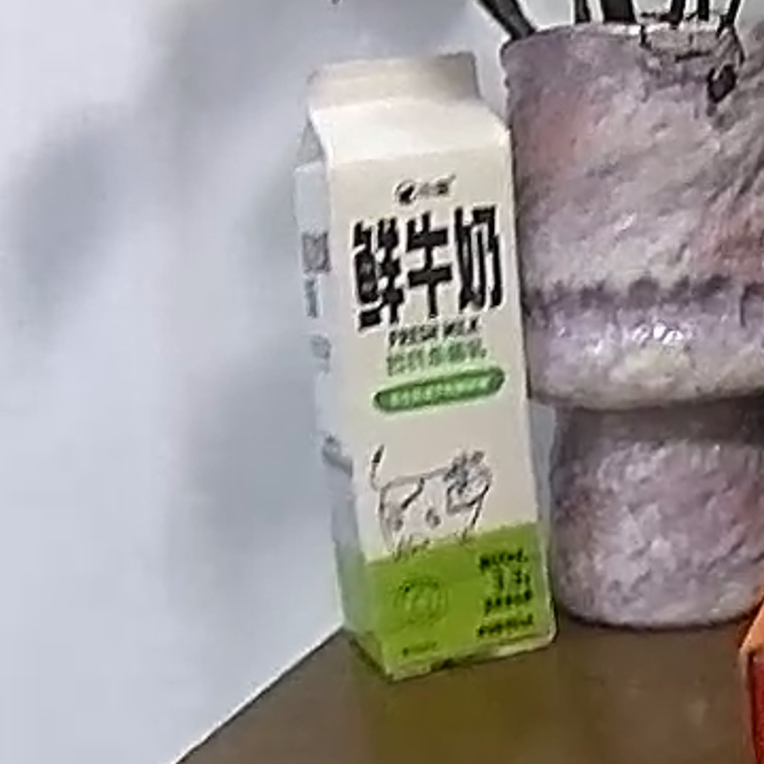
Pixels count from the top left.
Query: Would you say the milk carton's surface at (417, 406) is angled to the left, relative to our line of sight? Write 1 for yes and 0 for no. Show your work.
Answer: Normal (right, down, forward): (0.22, 0.09, -0.97)
Result: 0
